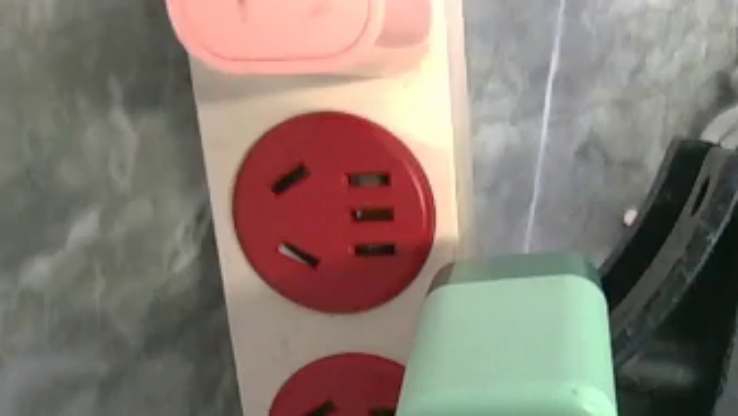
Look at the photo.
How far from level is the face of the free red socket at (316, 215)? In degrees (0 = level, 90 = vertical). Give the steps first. Normal (right, down, forward): (-0.24, 0.19, -0.95)
Up: (0.67, 0.03, -0.74)
Result: 57 degrees
